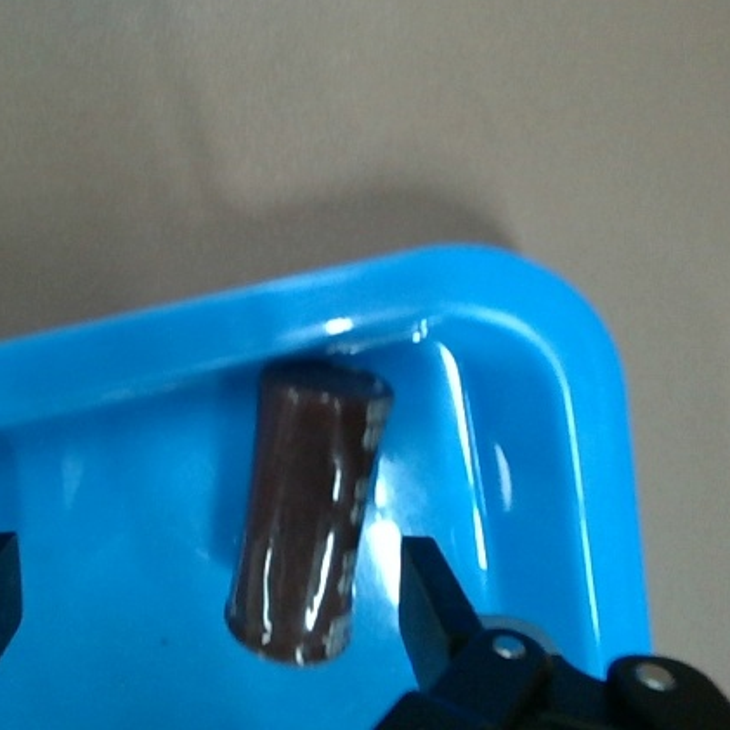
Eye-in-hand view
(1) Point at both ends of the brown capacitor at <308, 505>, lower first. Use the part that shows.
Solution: <284, 665> and <330, 360>
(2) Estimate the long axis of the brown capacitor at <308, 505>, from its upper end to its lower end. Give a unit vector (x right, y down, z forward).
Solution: (-0.16, 0.95, 0.25)
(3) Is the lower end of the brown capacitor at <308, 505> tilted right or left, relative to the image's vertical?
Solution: left
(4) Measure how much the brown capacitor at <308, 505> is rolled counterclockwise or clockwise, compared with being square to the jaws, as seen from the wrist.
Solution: clockwise by 8 degrees
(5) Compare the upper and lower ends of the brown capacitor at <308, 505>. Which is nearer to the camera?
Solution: the upper end
